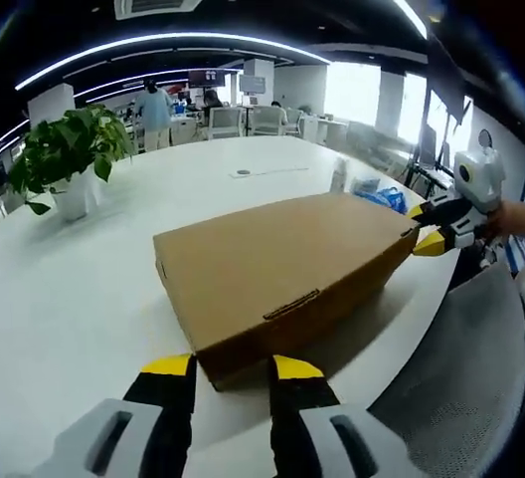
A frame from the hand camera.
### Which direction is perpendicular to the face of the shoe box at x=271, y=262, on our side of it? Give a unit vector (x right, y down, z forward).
x=0.00, y=-0.86, z=-0.51

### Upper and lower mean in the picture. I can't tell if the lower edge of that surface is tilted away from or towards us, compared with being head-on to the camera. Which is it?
Towards.

